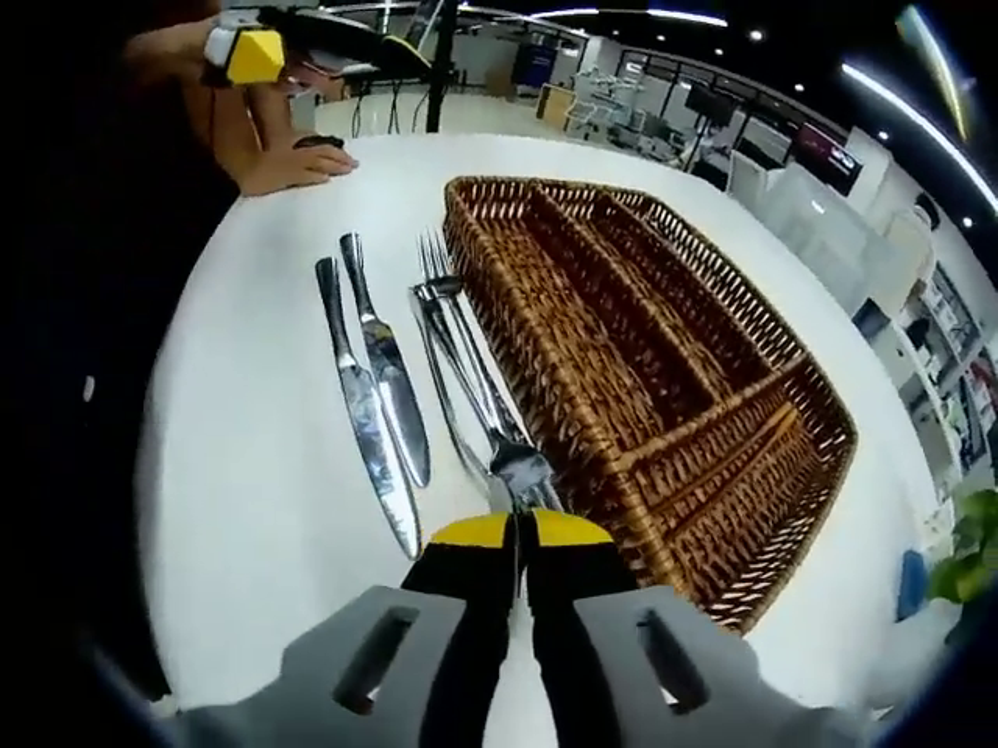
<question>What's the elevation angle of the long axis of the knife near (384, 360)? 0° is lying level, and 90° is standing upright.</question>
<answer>0 deg</answer>
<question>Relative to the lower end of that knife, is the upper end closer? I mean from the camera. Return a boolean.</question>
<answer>false</answer>
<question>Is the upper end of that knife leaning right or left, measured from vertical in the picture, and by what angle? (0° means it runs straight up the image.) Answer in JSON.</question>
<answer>{"direction": "left", "degrees": 19}</answer>
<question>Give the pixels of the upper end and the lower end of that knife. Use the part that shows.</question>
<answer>(347, 233) and (433, 482)</answer>
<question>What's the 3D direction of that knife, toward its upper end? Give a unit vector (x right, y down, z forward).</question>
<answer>x=-0.46, y=-0.76, z=0.46</answer>
